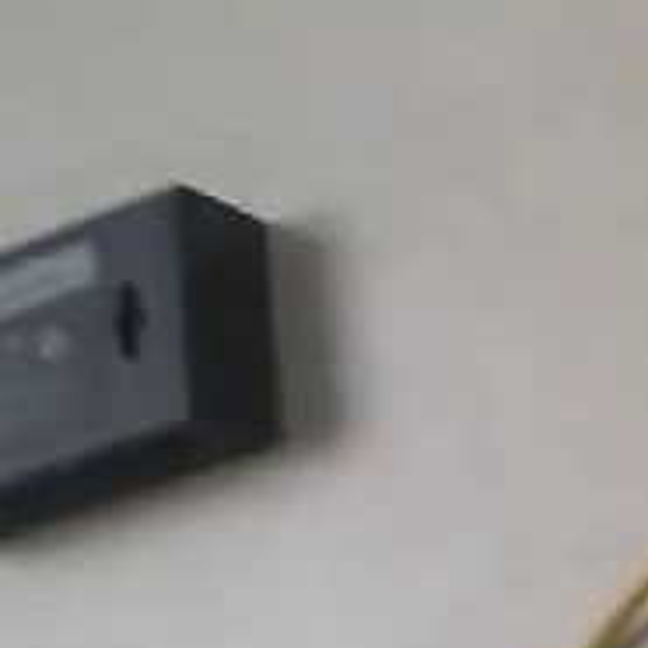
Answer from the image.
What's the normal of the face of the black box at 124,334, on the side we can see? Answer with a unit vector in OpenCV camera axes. (-0.57, -0.29, -0.77)
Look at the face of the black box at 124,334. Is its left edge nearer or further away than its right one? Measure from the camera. further away
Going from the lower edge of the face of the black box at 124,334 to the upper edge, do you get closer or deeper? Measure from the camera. deeper
